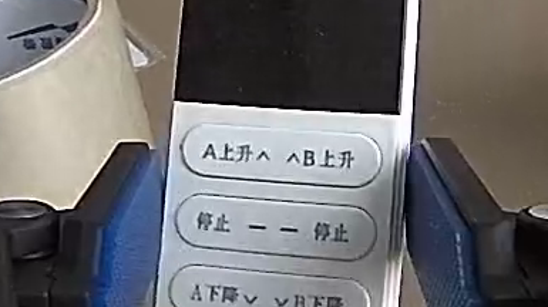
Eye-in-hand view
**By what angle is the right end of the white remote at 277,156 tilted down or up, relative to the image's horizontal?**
down by 4°

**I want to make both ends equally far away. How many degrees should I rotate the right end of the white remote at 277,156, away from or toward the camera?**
turn it away from the camera by 10°

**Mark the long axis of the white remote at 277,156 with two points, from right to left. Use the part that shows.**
382,162 and 172,148

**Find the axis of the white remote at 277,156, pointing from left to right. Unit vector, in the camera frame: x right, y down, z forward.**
x=0.98, y=0.07, z=-0.18

